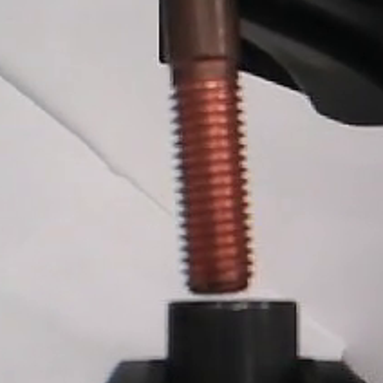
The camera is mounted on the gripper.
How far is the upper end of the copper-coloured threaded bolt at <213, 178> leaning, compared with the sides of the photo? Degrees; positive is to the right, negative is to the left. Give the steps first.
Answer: Ends: upper <205, 62>; lower <222, 293>
Result: -4
